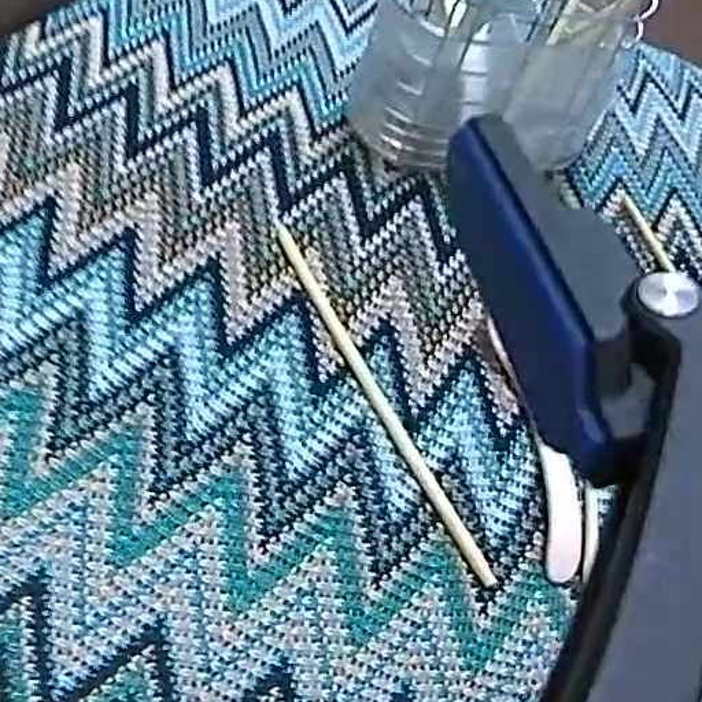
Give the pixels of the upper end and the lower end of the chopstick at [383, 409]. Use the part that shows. [275, 224] and [493, 588]
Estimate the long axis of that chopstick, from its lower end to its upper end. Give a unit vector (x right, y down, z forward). x=-0.46, y=-0.80, z=0.38
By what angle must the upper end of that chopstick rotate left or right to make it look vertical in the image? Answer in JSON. {"turn": "right", "degrees": 31}
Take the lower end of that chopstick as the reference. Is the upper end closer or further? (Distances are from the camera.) further
